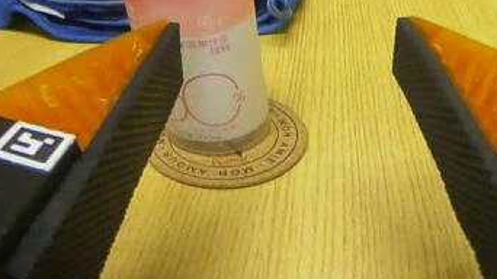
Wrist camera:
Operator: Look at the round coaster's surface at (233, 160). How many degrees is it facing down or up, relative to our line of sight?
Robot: up by 37°
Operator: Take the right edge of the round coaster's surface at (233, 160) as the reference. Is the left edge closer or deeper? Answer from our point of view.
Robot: deeper
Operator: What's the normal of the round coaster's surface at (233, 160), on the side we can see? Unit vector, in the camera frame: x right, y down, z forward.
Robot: [-0.12, -0.63, -0.77]
